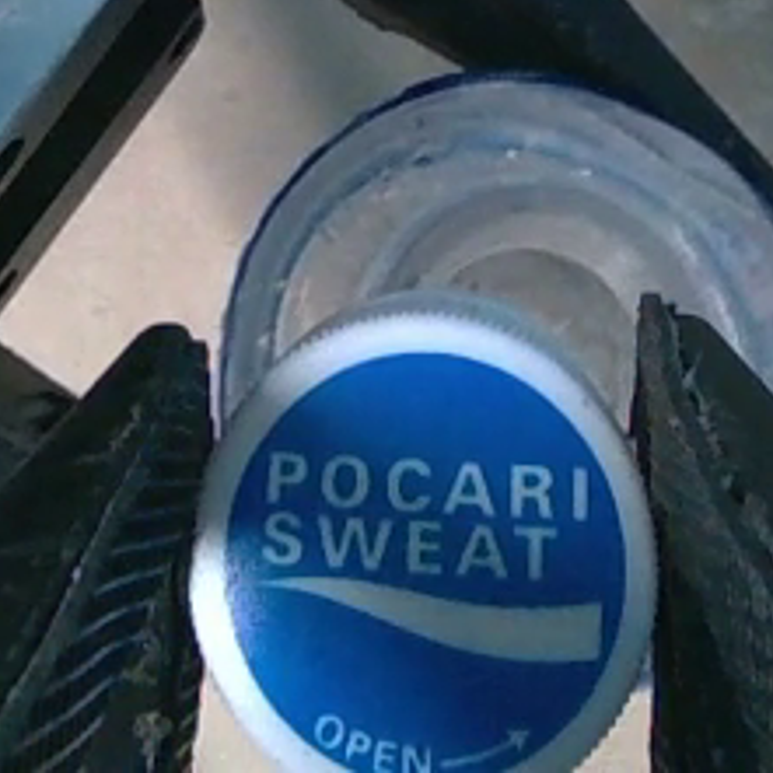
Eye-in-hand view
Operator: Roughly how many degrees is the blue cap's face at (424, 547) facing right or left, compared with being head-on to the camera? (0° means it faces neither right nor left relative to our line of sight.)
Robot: 3° left
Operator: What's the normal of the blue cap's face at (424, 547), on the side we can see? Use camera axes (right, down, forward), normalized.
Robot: [-0.08, 0.04, -1.00]
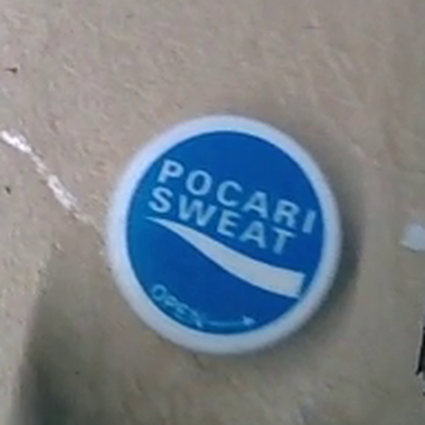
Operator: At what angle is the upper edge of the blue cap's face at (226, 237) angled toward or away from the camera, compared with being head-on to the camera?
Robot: 1° away
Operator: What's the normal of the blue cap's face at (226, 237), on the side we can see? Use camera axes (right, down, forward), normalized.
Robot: [0.07, -0.05, -1.00]
